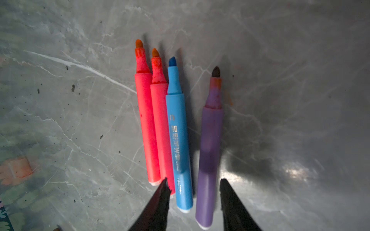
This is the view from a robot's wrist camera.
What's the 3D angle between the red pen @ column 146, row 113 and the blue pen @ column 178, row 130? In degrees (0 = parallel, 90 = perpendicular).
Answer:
0 degrees
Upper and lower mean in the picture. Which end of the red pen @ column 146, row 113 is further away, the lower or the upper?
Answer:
lower
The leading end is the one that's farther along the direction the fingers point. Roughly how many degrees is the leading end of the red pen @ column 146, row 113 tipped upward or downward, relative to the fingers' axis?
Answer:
71 degrees up
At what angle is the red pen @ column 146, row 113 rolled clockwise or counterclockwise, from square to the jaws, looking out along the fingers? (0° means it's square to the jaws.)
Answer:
4 degrees CCW
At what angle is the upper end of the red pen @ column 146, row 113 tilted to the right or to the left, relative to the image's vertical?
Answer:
7 degrees left
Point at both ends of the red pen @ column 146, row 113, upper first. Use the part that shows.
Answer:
column 138, row 39 and column 155, row 185
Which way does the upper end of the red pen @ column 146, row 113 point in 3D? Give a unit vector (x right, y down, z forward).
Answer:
[-0.08, -0.98, -0.16]
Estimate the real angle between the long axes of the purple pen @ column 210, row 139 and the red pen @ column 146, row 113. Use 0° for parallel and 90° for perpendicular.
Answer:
8 degrees
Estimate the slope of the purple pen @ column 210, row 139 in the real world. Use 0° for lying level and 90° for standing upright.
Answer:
2 degrees
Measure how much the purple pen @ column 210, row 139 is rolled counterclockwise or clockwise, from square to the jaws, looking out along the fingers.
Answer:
4 degrees CW
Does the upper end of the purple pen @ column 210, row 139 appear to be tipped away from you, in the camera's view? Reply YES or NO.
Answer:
NO
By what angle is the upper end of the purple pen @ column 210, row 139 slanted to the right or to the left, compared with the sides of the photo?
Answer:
5 degrees right
